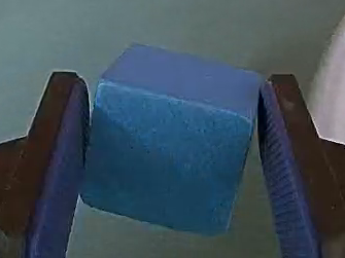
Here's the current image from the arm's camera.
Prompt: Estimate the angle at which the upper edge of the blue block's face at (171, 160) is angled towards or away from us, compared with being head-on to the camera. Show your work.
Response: Normal (right, down, forward): [-0.14, 0.40, -0.91]
Result: Towards by 27 degrees

